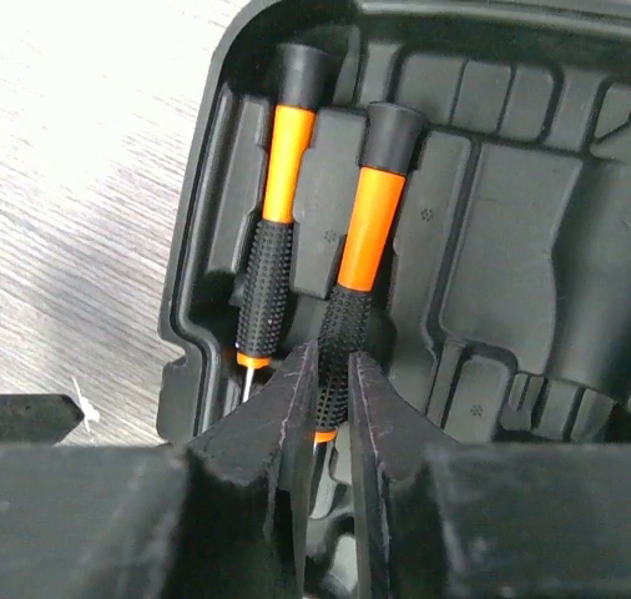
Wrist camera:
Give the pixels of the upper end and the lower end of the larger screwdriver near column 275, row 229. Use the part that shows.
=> column 306, row 45 and column 247, row 402
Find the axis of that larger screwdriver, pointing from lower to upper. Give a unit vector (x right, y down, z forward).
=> [0.18, -0.95, -0.25]
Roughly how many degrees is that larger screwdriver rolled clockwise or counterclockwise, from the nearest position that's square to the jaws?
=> CW by 13°
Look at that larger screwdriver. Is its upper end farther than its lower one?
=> no
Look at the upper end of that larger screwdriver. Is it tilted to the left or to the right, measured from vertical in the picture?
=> right
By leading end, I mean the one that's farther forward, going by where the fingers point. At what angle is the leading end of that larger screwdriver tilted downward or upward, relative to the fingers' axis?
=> up by 54°
